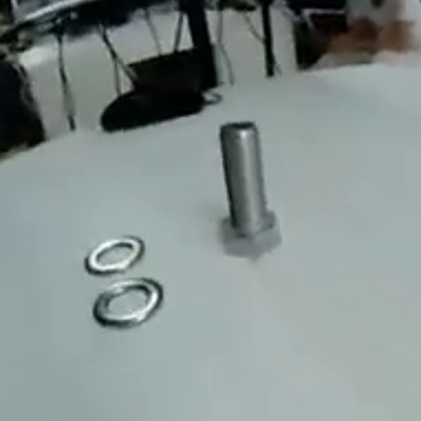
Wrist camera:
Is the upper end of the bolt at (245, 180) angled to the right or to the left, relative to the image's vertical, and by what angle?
8° left
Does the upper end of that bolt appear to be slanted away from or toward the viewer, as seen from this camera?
Toward
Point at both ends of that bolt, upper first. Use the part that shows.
(237, 121) and (253, 239)
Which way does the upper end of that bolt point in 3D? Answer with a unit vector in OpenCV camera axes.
[-0.16, -0.89, -0.42]
